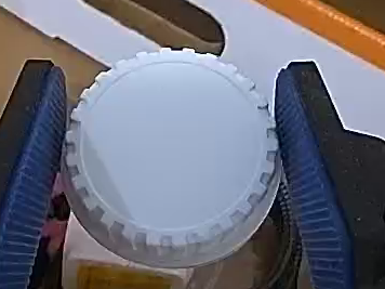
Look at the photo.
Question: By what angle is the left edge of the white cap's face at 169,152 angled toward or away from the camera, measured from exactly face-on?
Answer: 0°

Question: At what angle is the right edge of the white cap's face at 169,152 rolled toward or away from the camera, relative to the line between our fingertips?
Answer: 0°

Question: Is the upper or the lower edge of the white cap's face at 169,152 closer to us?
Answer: lower

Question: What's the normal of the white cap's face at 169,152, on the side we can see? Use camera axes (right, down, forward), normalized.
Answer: [0.03, -0.36, -0.93]

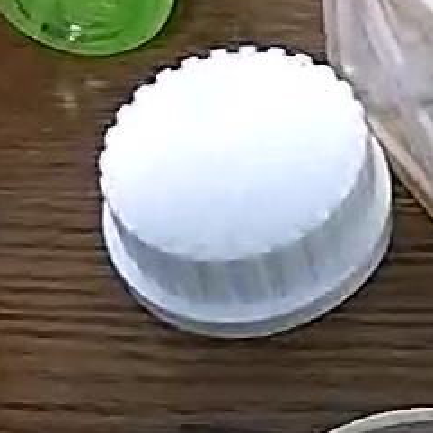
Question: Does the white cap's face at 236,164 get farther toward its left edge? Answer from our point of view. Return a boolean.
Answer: true

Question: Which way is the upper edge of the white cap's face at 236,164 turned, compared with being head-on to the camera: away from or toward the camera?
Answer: away

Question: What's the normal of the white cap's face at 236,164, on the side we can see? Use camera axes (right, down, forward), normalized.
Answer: [-0.19, -0.52, -0.83]

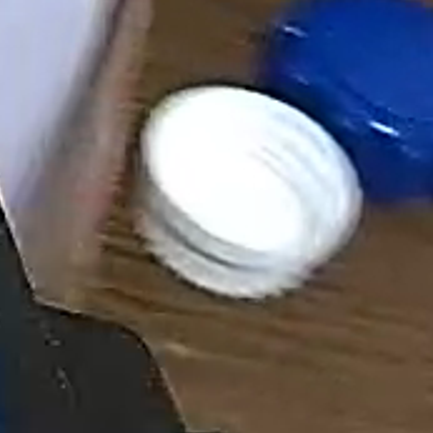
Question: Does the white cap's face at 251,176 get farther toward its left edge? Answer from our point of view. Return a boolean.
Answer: false

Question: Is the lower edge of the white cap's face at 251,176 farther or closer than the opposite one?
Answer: closer

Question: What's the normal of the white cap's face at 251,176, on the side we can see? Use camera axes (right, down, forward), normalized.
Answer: [0.34, -0.61, -0.72]

